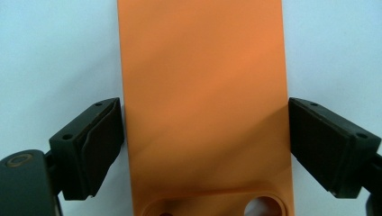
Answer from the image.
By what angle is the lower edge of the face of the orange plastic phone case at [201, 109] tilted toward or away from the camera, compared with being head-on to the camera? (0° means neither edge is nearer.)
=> 4° away from the camera
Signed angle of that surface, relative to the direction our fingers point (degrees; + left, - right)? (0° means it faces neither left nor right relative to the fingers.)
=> -1
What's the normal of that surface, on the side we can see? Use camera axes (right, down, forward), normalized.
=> (0.03, 0.06, -1.00)
